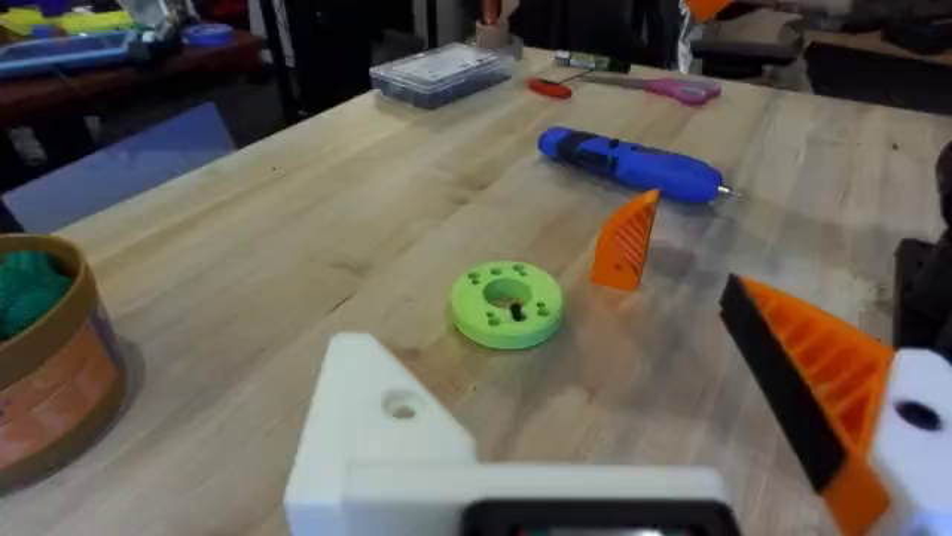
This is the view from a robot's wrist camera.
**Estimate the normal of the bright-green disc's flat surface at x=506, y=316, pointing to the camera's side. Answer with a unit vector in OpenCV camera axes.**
[-0.02, -0.79, -0.61]

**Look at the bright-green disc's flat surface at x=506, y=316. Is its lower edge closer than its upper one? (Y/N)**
Y

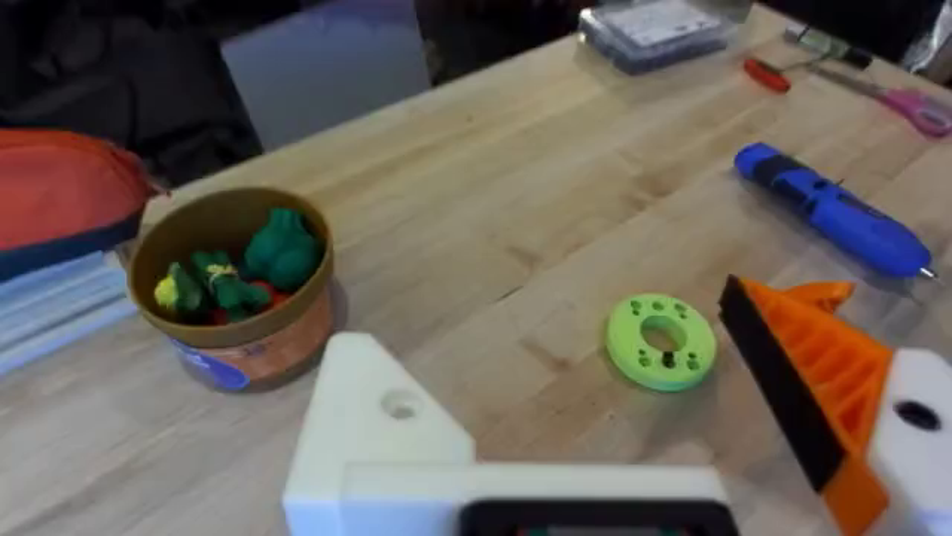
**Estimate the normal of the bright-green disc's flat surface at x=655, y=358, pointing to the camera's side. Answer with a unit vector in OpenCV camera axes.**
[0.02, -0.66, -0.75]

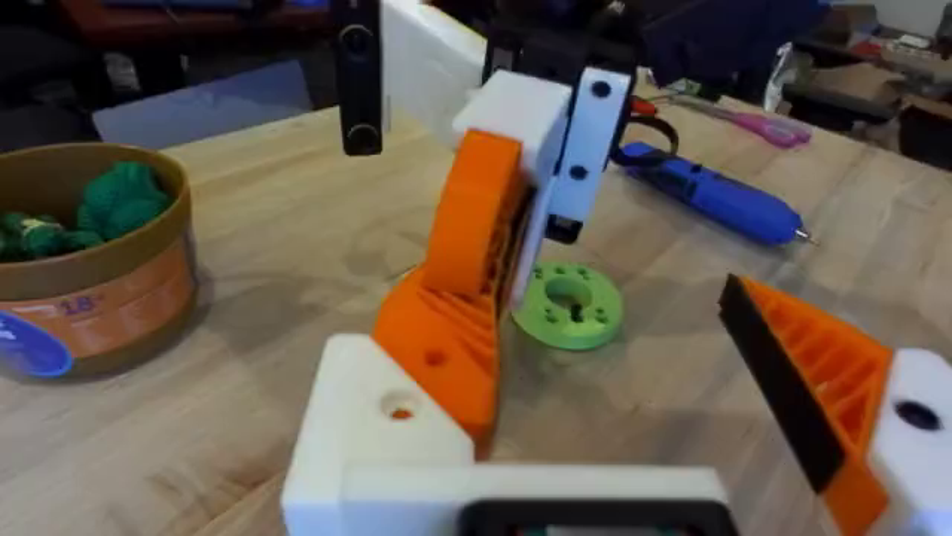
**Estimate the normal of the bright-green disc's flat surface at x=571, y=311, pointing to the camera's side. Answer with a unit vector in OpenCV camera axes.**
[0.11, -0.77, -0.62]

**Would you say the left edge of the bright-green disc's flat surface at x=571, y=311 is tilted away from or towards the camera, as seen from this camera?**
towards

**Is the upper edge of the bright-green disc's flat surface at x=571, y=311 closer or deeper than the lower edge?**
deeper

